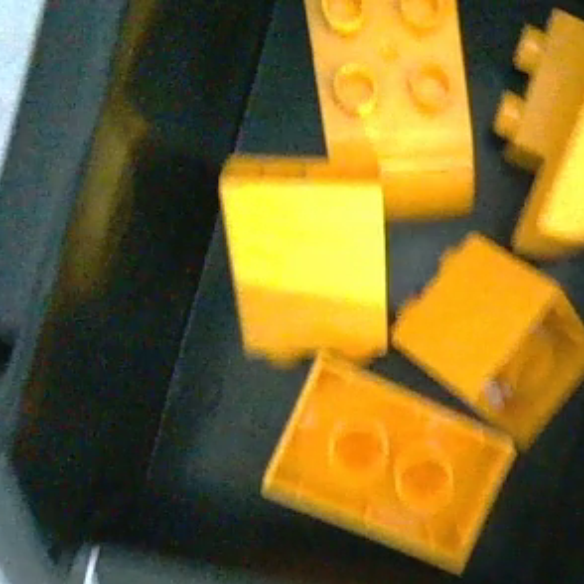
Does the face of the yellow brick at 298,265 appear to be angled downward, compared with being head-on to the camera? Yes
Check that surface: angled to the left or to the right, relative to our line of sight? Left
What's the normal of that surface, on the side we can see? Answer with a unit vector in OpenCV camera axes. x=-0.15, y=0.32, z=-0.93
